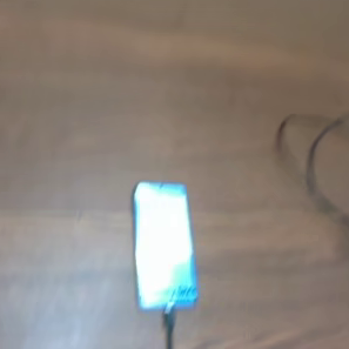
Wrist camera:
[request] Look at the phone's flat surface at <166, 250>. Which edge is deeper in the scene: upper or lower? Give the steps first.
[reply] Normal (right, down, forward): x=0.35, y=-0.37, z=-0.86
Result: the upper edge
